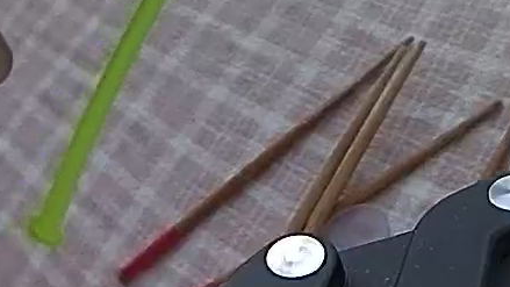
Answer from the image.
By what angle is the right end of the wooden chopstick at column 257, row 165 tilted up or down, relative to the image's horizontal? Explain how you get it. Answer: Ends: right column 401, row 49; left column 117, row 279
Result: 39 degrees up
